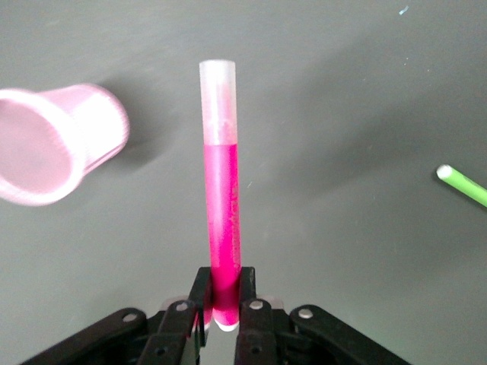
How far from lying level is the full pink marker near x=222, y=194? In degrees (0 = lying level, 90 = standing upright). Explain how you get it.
Ends: upper x=216, y=60; lower x=229, y=331
Axis, lower to upper (right, down, forward): [-0.03, -0.98, -0.18]
Up: [-0.04, 0.39, -0.92]
Result: 12°
